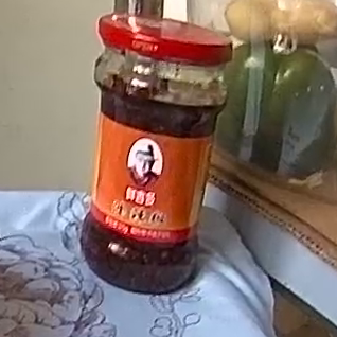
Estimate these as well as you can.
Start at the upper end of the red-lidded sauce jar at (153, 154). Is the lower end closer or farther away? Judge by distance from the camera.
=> Farther away.
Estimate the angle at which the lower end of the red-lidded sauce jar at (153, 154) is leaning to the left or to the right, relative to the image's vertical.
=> Left by 8 deg.
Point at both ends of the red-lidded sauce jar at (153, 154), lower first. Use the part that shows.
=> (130, 290) and (167, 19)
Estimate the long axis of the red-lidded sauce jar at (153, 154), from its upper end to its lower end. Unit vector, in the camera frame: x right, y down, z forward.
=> (-0.18, 0.92, 0.35)
